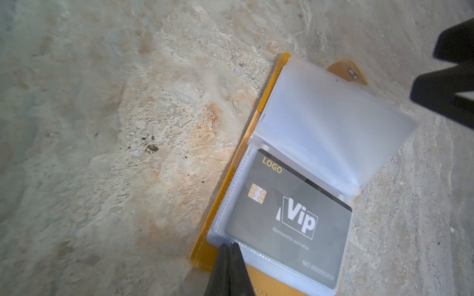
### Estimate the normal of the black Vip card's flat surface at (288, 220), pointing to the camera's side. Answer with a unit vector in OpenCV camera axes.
(0.34, -0.22, -0.92)

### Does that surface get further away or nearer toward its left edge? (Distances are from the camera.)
Nearer

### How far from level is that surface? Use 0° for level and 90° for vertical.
1 deg

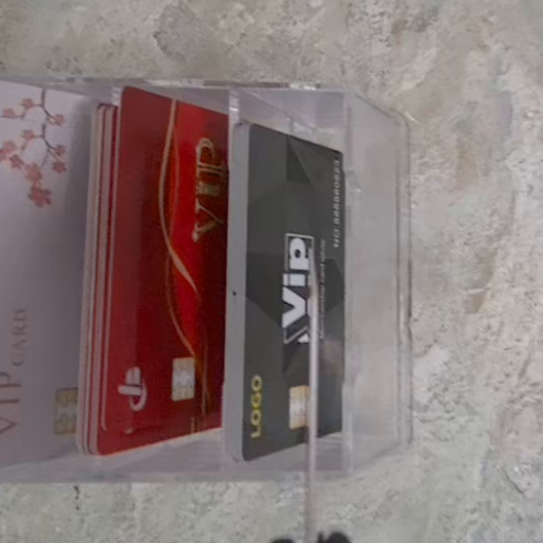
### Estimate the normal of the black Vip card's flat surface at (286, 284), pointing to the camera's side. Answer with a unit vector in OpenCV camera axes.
(0.81, 0.00, -0.59)

